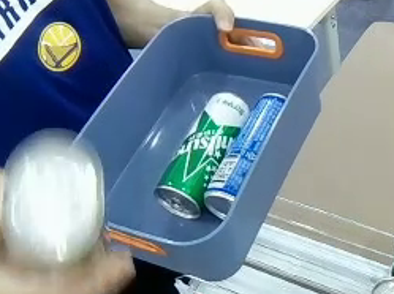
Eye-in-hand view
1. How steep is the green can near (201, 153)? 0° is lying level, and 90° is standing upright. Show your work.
Ends: upper (235, 95); lower (169, 212)
Axis, lower to upper (right, down, forward): (0.44, -0.78, 0.45)
Up: (-0.27, -0.66, -0.70)
Result: 4°
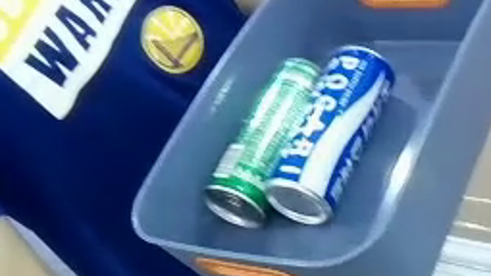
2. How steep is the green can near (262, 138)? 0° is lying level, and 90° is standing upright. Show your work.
Ends: lower (222, 219); upper (305, 59)
Axis, upper to lower (right, down, forward): (-0.41, 0.81, -0.42)
Up: (-0.44, -0.64, -0.63)
Result: 4°
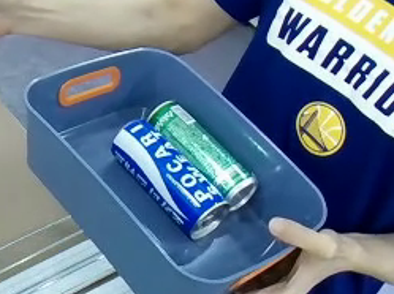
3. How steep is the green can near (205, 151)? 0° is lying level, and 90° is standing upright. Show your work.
Ends: left (157, 106); right (251, 198)
Axis, right to left (right, down, forward): (-0.66, -0.66, 0.36)
Up: (0.28, -0.71, -0.65)
Result: 3°
